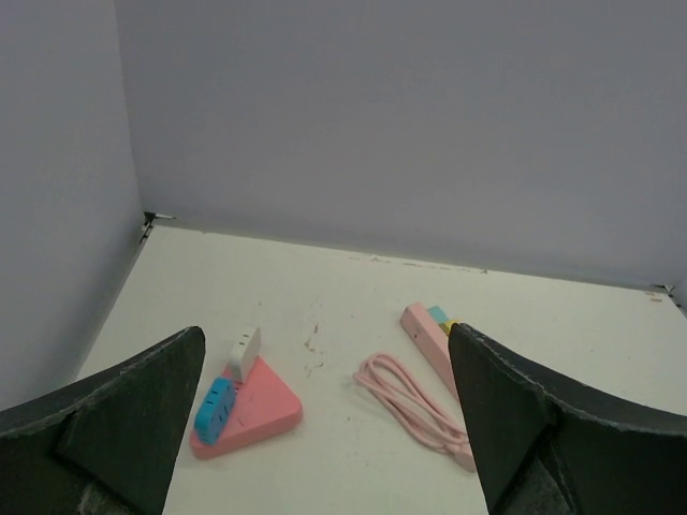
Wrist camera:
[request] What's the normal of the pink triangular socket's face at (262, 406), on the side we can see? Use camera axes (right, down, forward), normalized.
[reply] x=0.04, y=-0.76, z=-0.65
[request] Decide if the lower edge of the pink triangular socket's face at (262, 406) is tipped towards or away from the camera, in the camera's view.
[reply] towards the camera
